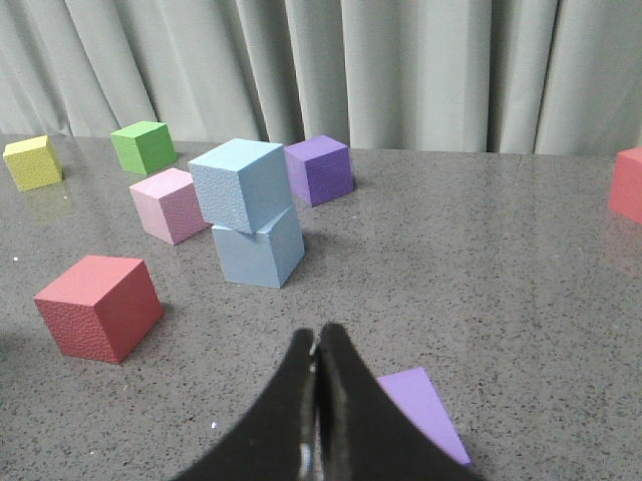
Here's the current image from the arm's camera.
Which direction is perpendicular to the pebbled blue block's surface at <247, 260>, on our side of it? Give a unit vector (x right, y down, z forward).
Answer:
[-0.37, 0.53, -0.76]
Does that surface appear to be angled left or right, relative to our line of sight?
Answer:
Left
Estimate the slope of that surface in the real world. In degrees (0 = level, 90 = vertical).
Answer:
90°
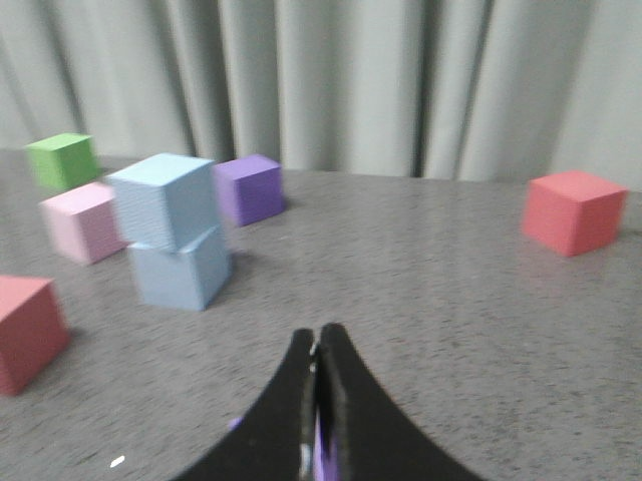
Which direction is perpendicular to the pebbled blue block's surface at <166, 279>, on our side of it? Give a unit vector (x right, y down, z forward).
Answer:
[-0.27, 0.48, -0.84]
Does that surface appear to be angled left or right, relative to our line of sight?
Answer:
Left
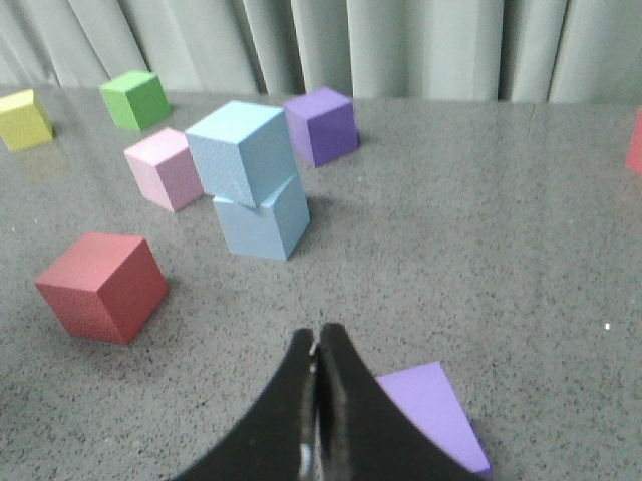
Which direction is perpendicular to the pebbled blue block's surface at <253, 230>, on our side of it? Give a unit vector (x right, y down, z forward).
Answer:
[-0.36, 0.64, -0.68]
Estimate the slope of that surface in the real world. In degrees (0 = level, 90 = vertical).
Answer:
90°
